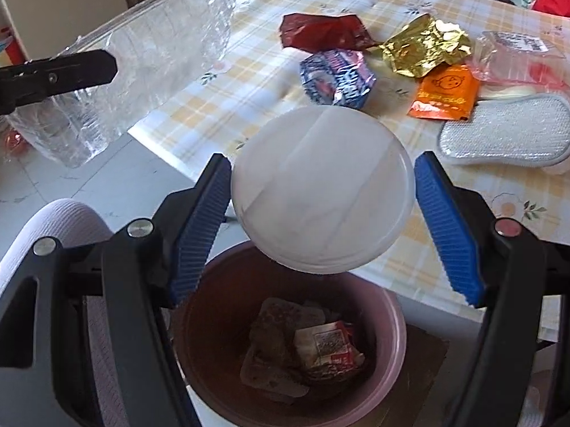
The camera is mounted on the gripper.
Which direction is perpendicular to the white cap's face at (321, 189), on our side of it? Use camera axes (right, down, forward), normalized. [-0.08, -0.26, -0.96]
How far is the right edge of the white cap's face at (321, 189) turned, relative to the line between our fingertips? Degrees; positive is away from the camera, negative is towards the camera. 1
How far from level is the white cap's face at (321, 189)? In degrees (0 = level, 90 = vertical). 14 degrees
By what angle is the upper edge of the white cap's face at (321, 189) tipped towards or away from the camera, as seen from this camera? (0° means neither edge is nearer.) 19 degrees away from the camera
